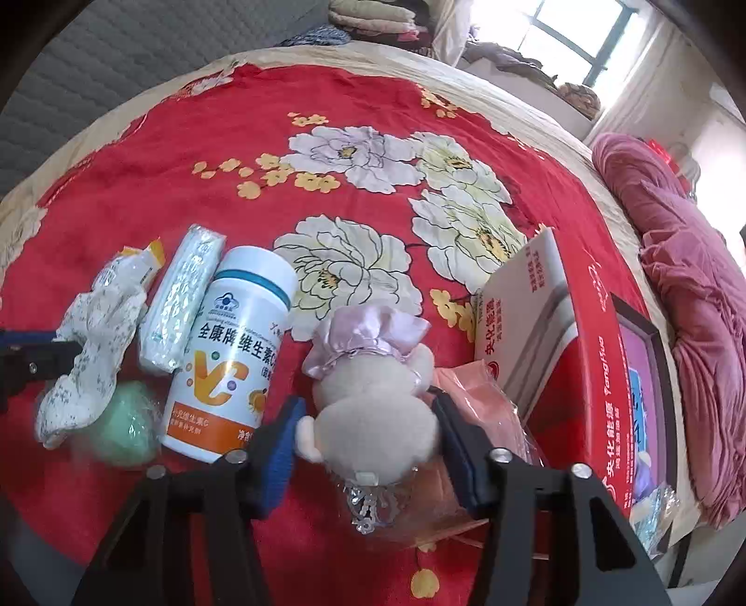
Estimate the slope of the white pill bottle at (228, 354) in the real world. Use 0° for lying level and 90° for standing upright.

2 degrees

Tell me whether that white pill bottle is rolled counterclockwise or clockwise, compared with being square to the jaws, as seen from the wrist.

clockwise

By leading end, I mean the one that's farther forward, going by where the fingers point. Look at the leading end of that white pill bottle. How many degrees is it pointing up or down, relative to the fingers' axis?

up by 47 degrees

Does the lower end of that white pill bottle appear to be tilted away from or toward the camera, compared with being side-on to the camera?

toward

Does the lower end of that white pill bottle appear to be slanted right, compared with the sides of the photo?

nope

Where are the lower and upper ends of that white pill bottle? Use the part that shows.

(198, 460) and (271, 251)

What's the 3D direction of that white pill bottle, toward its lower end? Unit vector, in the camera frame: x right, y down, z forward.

x=-0.16, y=0.83, z=-0.53

